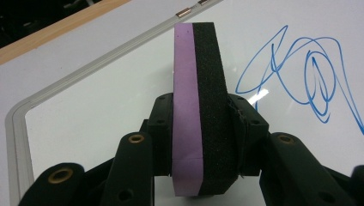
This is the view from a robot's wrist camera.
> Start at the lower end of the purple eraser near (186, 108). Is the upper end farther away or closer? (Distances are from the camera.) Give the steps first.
Ends: upper (183, 23); lower (188, 196)
Axis, lower to upper (right, down, forward): [-0.01, -0.87, 0.49]
Result: Farther away.
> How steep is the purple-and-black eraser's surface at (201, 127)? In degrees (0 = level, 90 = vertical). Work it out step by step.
Normal (right, down, forward): [0.01, -0.50, -0.86]
Up: [-0.17, -0.54, -0.83]
Result: 11 degrees.
